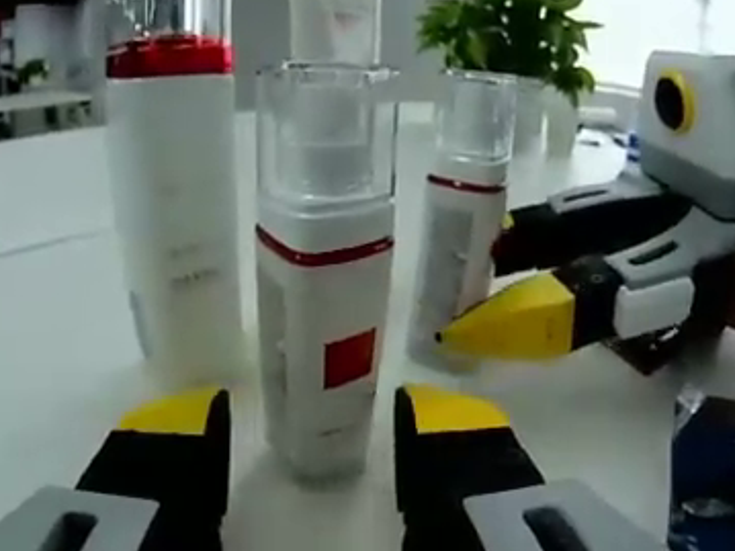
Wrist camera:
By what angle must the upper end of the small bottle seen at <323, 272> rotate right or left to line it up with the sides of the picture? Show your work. Ends: upper <330, 64>; lower <312, 478>
Result: Turn it 3 degrees left.
